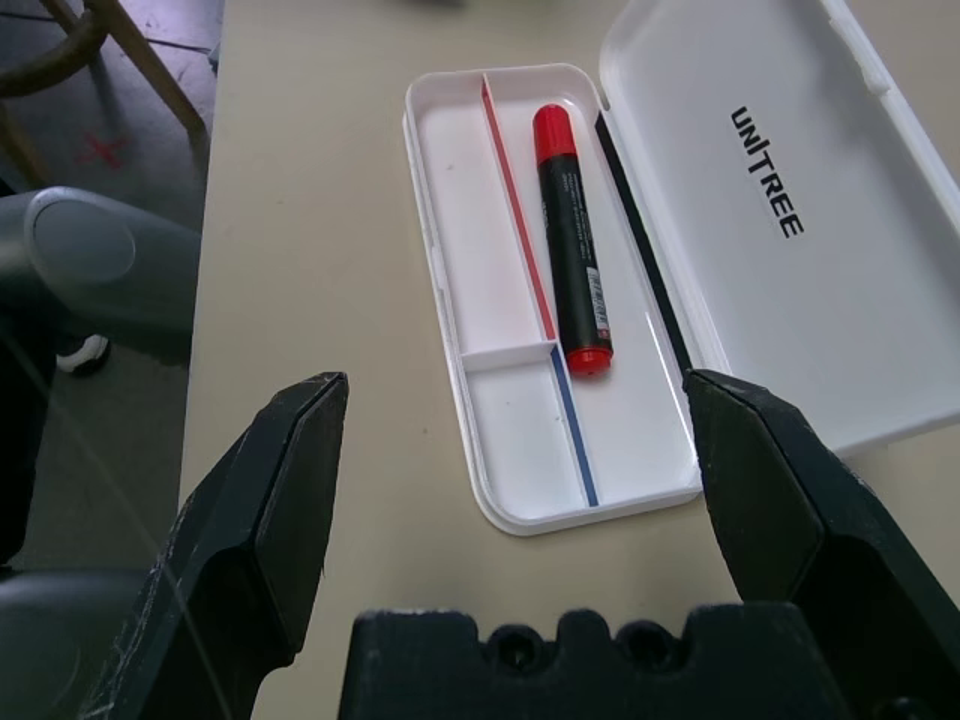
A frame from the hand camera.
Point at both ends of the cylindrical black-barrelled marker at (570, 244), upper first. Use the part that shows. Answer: (548, 105) and (591, 374)
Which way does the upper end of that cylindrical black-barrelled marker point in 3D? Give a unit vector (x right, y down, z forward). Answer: x=-0.08, y=-0.93, z=0.37
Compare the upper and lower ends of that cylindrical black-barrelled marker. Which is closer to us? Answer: Lower
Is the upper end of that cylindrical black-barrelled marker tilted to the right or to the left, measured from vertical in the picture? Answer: Left
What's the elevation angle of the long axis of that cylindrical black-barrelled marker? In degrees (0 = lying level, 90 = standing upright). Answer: 0°
